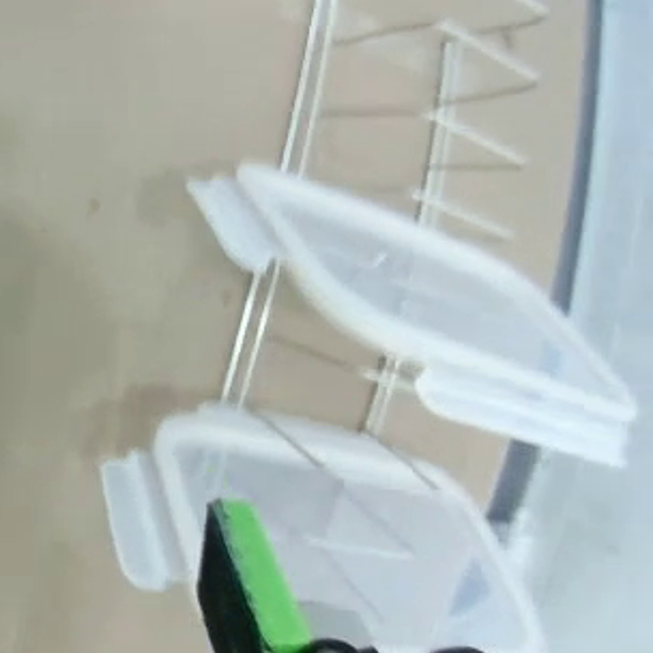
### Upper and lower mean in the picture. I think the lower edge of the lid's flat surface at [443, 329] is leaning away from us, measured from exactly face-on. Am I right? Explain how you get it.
Normal (right, down, forward): [0.47, -0.82, -0.33]
Result: no

